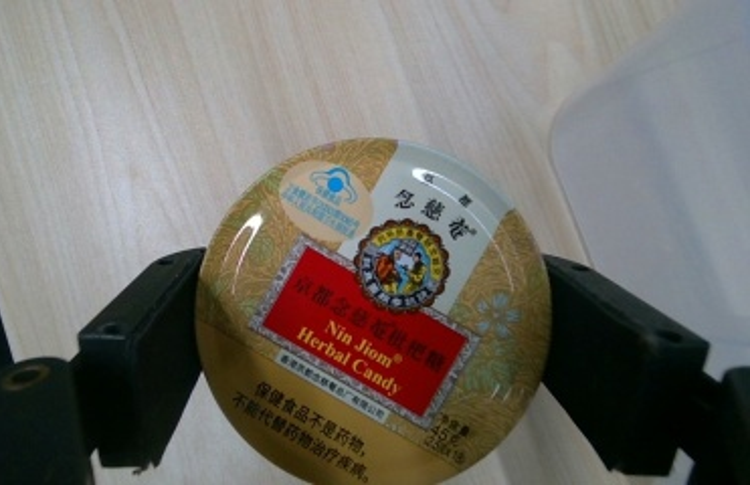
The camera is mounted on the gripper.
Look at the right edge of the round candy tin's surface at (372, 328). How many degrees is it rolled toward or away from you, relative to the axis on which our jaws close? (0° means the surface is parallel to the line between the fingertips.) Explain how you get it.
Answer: Normal (right, down, forward): (0.10, 0.00, -0.99)
Line between the fingertips: (0.99, 0.01, 0.13)
Result: Toward by 1°
